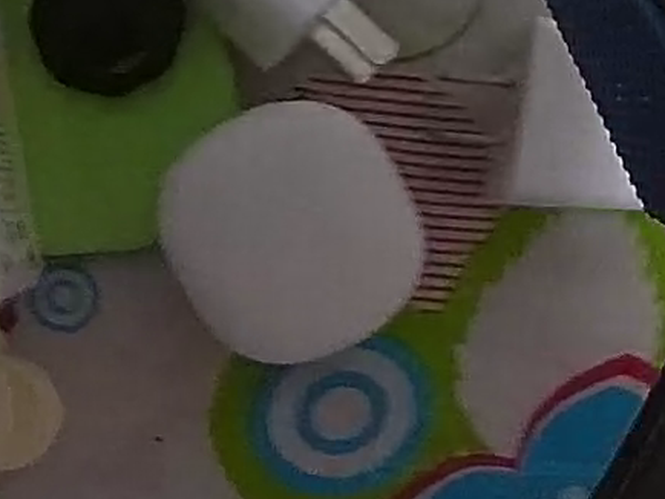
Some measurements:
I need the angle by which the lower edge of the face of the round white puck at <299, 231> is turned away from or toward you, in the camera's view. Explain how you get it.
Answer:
Normal (right, down, forward): [0.23, 0.20, -0.95]
Result: 11° away
